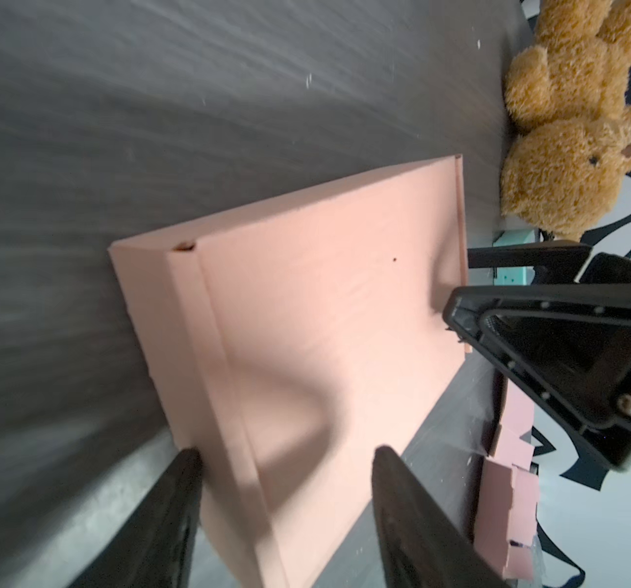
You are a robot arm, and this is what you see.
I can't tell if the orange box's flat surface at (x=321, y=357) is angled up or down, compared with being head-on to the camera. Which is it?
Down
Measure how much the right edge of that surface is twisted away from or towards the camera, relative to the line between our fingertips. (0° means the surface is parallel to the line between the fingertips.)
42° away
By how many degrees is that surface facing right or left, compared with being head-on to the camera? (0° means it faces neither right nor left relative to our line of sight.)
51° right
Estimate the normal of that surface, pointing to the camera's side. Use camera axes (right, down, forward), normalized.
[0.75, 0.07, -0.66]
